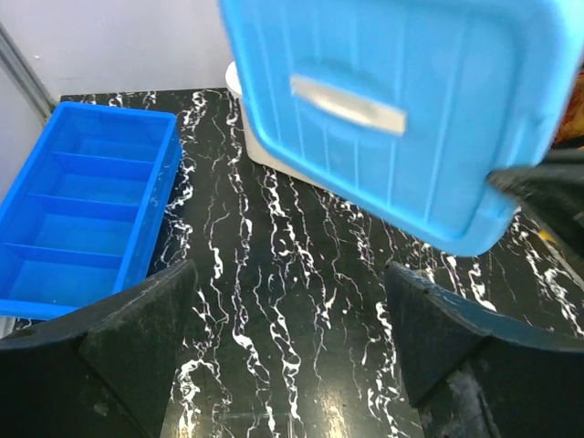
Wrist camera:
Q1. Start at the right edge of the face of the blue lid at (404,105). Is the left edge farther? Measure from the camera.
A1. yep

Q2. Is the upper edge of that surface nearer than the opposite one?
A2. yep

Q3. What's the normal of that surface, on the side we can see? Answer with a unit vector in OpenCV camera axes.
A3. [-0.65, 0.62, -0.45]

